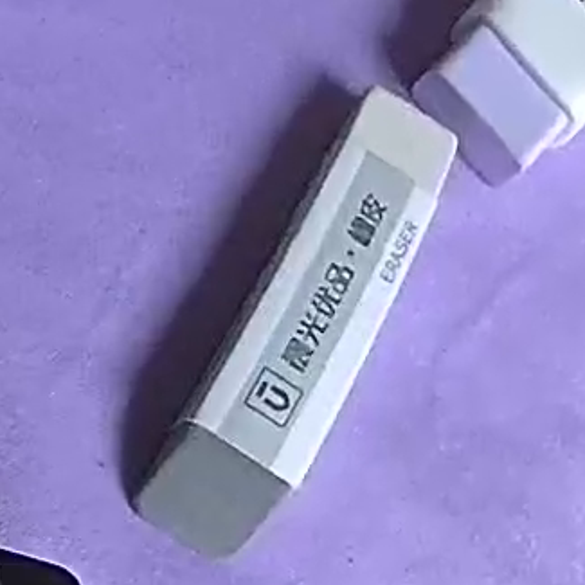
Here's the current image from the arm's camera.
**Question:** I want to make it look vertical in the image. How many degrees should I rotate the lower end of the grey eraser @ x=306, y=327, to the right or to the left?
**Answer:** turn it to the right by 27°

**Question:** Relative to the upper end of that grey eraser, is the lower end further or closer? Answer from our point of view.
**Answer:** closer

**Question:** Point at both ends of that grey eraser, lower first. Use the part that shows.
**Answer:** x=187, y=547 and x=410, y=100

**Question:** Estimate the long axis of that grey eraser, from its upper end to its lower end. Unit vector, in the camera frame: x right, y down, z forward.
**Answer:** (-0.42, 0.82, -0.38)

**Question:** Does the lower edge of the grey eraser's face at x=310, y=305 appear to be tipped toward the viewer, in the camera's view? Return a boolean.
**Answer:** true

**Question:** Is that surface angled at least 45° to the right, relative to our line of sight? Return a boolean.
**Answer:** false

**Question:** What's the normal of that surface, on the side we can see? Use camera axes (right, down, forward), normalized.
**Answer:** (0.37, -0.26, -0.89)

